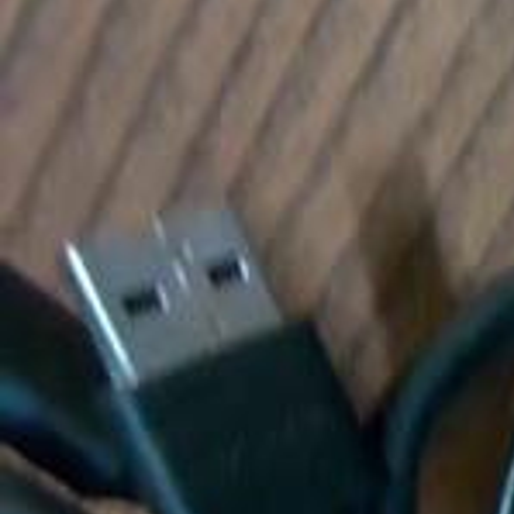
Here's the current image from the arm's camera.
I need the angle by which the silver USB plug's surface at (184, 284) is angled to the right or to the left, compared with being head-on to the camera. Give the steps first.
Normal (right, down, forward): x=0.35, y=-0.16, z=-0.92
Result: 18° to the right
